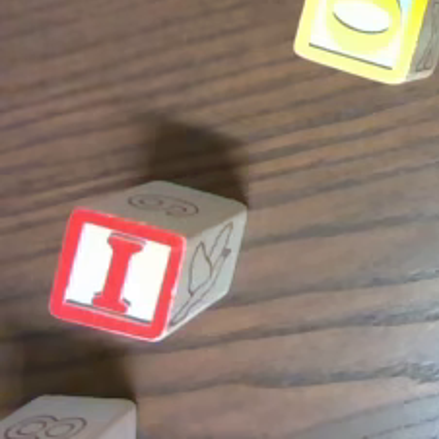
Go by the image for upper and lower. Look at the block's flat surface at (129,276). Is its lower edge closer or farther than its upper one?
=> farther
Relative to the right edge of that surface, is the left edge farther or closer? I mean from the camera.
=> farther
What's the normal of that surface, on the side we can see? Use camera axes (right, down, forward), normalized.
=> (-0.49, 0.25, -0.84)
